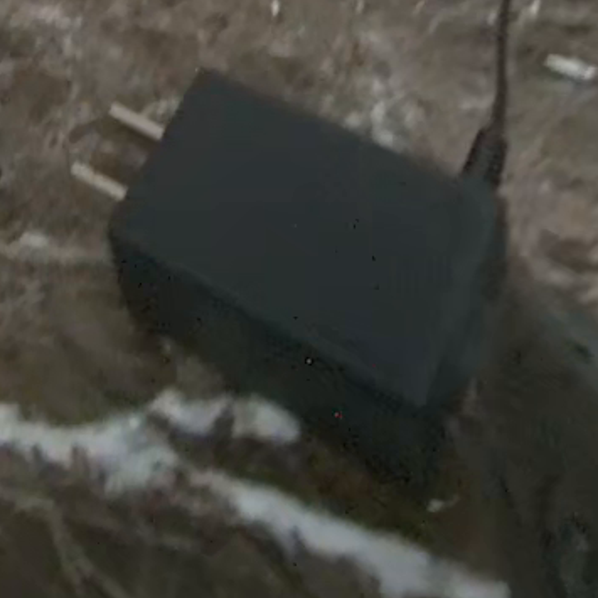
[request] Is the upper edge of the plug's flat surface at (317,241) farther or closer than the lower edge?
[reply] farther
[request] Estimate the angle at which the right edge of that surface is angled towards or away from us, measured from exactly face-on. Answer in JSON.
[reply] {"direction": "towards", "degrees": 4}
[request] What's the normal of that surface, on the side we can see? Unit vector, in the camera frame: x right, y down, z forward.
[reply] [-0.06, -0.48, -0.88]
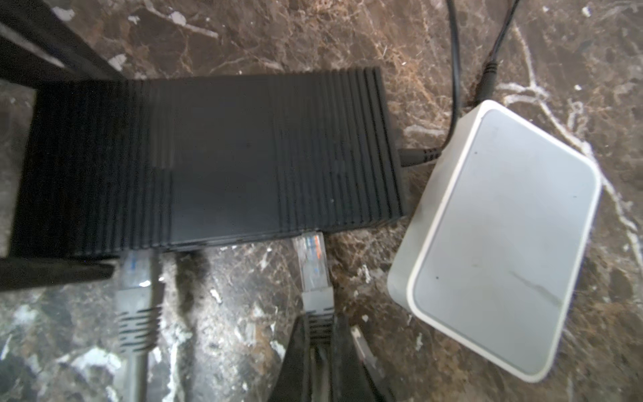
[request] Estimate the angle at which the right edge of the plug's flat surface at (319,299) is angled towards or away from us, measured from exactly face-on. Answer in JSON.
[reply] {"direction": "none", "degrees": 0}
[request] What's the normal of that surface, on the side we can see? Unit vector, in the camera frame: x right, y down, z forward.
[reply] [0.00, -0.19, -0.98]
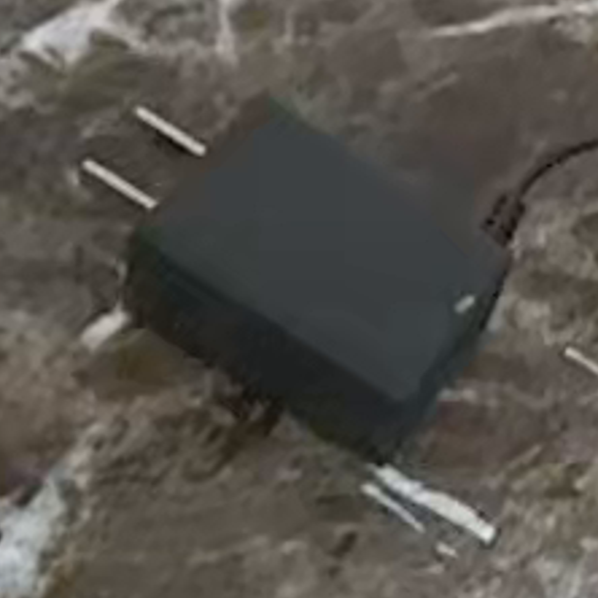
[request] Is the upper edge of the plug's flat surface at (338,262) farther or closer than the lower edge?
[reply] farther
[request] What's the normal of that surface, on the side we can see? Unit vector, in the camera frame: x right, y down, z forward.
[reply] [0.09, -0.46, -0.88]
